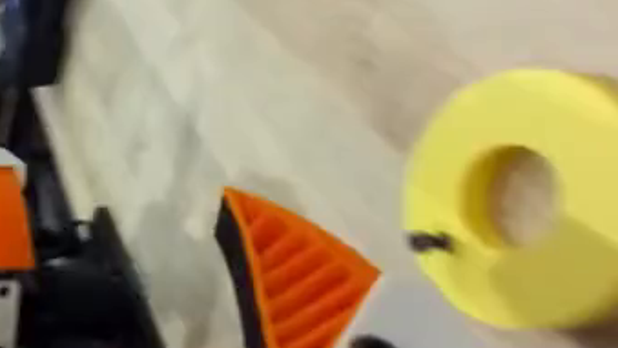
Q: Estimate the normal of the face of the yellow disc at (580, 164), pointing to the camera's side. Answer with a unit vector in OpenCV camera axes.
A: (-0.81, -0.05, -0.59)
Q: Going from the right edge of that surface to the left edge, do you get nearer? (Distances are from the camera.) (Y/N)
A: N
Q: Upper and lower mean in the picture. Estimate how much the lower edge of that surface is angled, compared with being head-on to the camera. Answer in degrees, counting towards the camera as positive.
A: 4
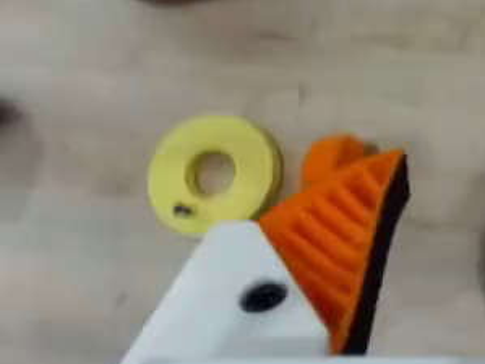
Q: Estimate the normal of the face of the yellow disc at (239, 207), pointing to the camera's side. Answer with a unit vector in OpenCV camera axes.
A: (-0.43, -0.12, -0.90)
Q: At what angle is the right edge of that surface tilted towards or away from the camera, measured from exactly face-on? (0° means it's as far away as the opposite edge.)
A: Towards by 26°.
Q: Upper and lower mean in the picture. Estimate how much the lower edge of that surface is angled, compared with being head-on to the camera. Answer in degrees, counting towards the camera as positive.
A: 6
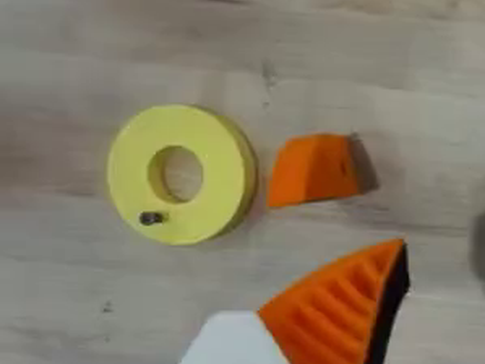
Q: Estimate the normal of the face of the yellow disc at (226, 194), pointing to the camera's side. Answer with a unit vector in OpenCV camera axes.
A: (-0.46, 0.04, -0.89)
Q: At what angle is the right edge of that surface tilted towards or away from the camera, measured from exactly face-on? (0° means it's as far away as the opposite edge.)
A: Towards by 29°.
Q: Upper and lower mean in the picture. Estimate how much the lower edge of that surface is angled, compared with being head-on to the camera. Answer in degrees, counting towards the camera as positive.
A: -4
